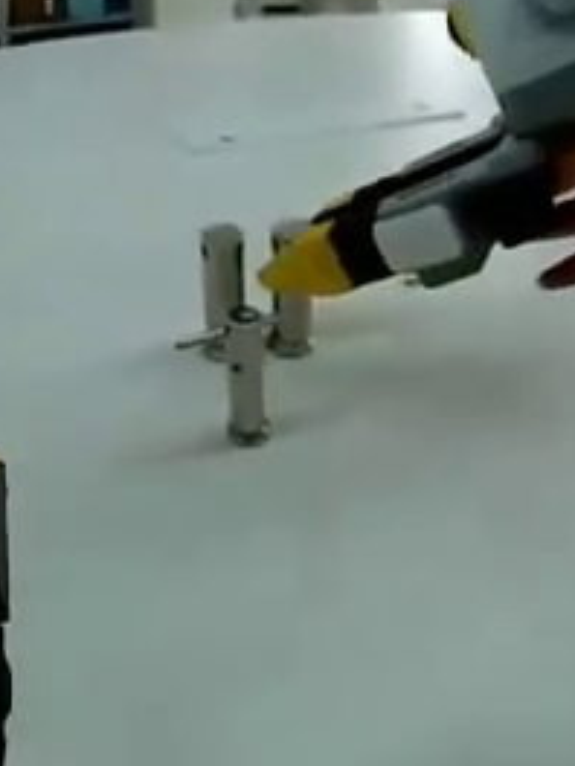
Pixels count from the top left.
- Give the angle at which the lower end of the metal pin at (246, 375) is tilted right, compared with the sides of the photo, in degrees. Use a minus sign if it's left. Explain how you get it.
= Ends: lower (246, 445); upper (246, 306)
Result: 0
